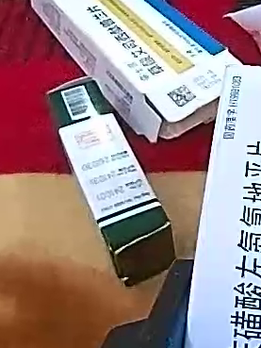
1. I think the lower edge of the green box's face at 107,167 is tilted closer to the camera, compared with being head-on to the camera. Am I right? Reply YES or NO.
YES
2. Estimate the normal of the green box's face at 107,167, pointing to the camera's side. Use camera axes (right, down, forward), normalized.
(-0.09, -0.64, -0.76)
